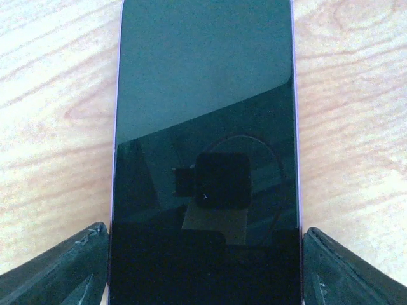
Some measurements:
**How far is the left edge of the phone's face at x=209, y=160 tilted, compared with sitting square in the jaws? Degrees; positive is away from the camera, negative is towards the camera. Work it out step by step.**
Normal (right, down, forward): x=-0.03, y=-0.12, z=-0.99
Line between the fingertips: x=1.00, y=-0.01, z=-0.02
Result: 0

